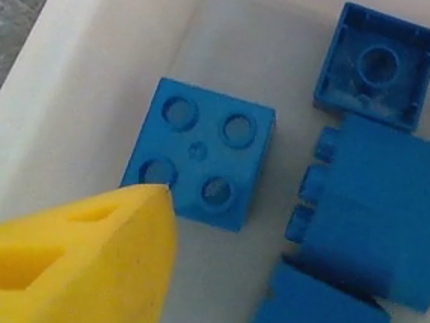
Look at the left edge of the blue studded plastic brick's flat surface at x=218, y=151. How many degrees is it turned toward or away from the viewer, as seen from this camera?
Away by 4 degrees
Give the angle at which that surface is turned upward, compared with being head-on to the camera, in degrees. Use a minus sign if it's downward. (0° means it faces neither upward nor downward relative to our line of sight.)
2
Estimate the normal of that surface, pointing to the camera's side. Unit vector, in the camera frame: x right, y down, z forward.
(-0.08, -0.01, -1.00)
